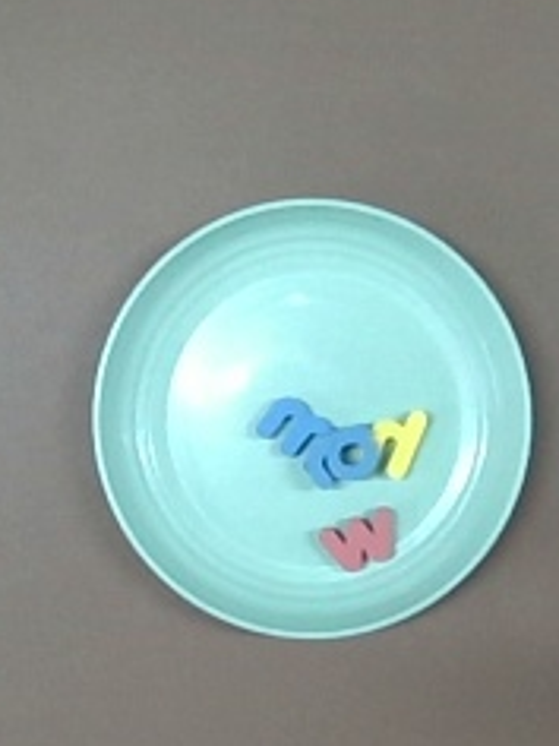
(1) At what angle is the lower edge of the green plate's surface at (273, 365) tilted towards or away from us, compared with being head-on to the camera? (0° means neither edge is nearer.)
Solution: 3° towards us.
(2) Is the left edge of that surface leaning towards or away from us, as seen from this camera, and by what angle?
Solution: 4° away from us.
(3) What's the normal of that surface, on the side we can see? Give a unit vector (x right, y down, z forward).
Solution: x=-0.06, y=-0.04, z=-1.00
